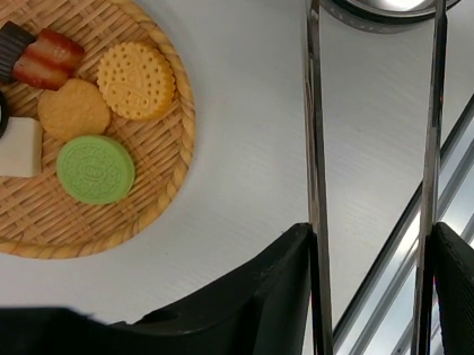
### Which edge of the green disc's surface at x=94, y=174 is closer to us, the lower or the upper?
upper

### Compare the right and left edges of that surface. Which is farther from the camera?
left

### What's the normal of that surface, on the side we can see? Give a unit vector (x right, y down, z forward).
[-0.21, 0.21, -0.96]

